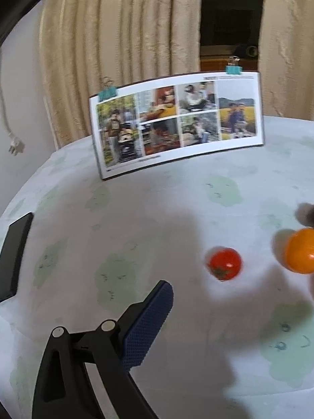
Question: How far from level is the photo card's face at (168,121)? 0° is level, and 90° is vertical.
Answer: 72°.

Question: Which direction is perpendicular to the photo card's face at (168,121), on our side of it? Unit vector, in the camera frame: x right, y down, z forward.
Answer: x=0.00, y=0.35, z=-0.94

